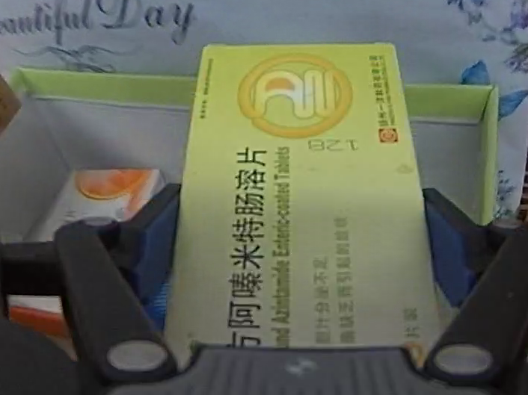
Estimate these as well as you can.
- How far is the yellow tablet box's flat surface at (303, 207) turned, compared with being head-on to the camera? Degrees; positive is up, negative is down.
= 29
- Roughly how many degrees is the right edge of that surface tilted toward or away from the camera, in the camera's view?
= 2° toward
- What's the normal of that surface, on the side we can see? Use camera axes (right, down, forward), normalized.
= x=-0.09, y=-0.50, z=-0.86
